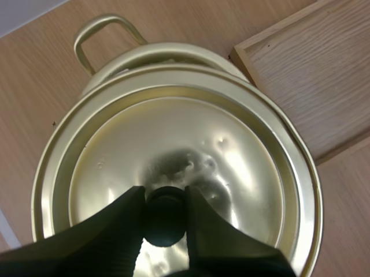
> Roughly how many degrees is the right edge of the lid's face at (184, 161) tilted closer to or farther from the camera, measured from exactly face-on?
5 degrees closer to the camera
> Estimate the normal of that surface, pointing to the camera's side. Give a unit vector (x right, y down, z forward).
[-0.08, 0.04, -1.00]
